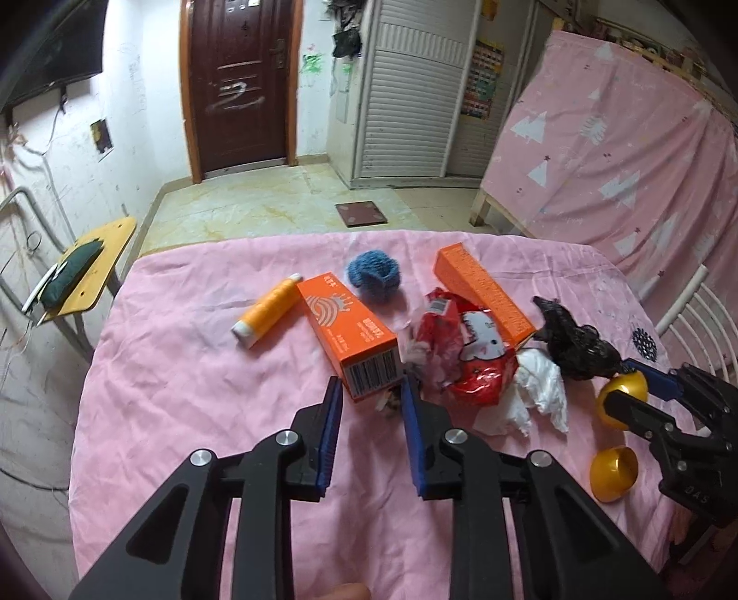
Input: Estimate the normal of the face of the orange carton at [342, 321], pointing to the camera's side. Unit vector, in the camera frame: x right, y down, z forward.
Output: x=-0.14, y=-0.86, z=-0.49
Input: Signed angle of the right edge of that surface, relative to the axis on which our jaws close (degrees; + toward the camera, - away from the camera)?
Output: 9
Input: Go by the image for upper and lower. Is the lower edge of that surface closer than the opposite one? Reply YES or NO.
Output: YES
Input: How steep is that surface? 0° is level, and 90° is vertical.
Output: 24°.
